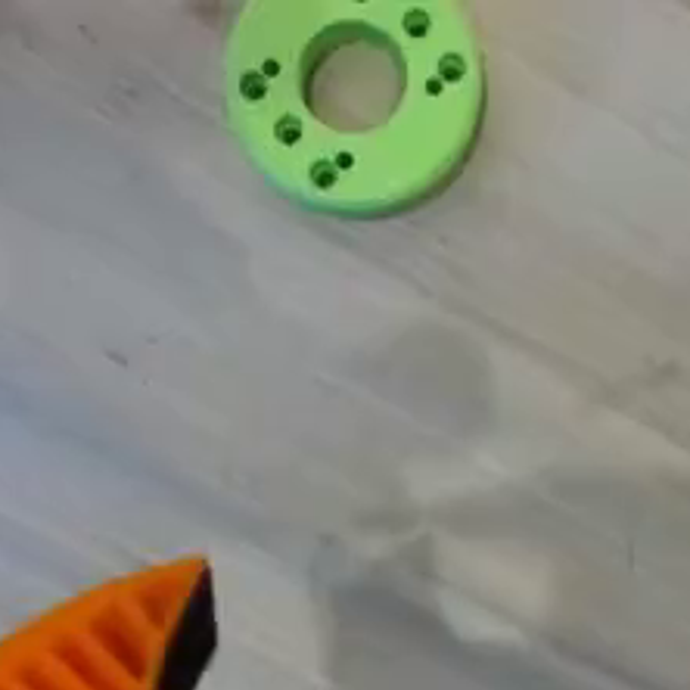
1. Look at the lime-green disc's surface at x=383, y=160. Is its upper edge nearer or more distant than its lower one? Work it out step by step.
Normal (right, down, forward): (-0.10, -0.08, -0.99)
Result: more distant
